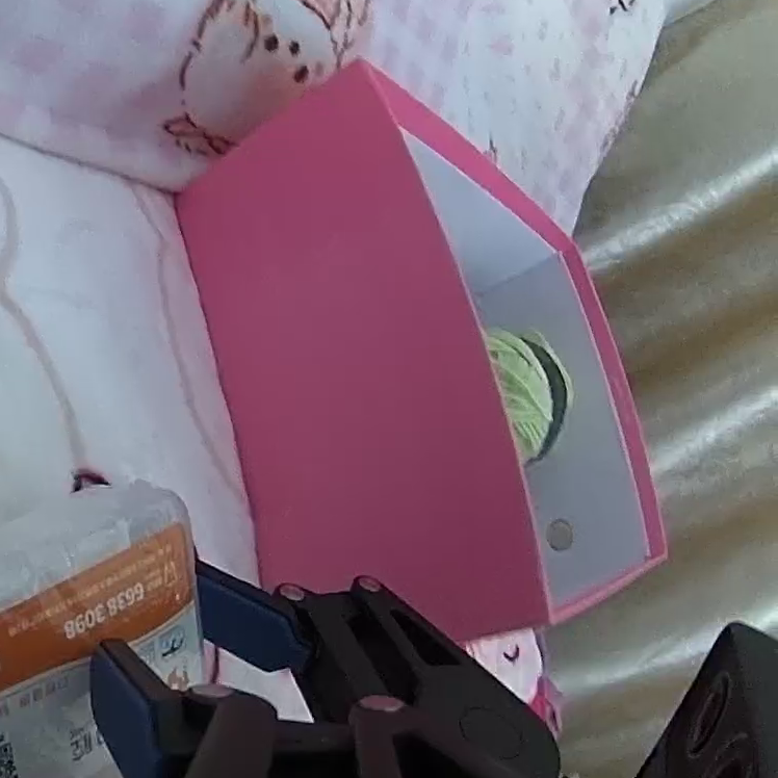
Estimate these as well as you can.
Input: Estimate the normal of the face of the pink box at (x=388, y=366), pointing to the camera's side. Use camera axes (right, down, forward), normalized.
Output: [-0.50, -0.09, -0.86]
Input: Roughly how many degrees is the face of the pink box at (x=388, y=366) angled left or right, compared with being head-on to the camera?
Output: left by 30 deg
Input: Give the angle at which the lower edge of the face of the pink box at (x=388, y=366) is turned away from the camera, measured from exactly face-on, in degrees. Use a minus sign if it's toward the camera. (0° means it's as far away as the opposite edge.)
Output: -7
